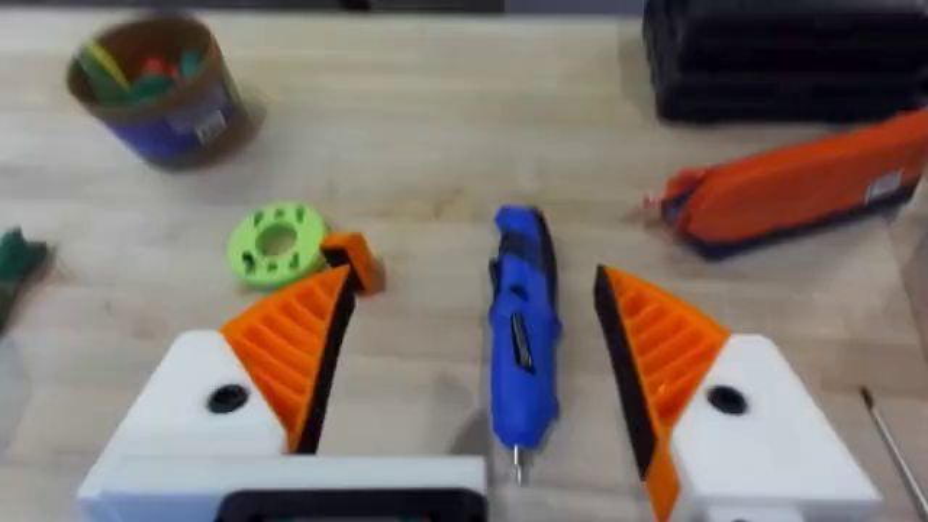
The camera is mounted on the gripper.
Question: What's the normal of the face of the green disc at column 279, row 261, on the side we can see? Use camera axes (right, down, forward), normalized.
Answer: (-0.08, -0.50, -0.86)

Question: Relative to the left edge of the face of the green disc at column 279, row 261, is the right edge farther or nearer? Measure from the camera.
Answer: nearer

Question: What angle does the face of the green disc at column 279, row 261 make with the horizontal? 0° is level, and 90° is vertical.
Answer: 1°

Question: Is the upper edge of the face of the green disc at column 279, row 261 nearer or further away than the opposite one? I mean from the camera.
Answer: further away

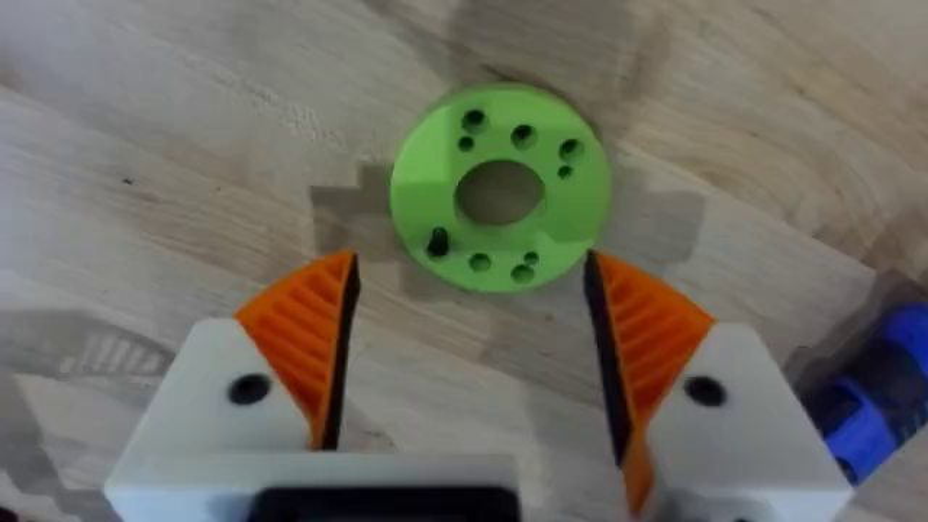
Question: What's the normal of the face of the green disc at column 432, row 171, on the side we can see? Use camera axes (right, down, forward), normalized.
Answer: (-0.01, 0.50, -0.87)

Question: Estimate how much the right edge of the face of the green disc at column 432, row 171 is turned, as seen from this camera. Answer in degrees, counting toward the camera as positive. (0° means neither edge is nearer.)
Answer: 4

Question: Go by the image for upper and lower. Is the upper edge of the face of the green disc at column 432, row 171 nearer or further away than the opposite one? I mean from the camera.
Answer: nearer

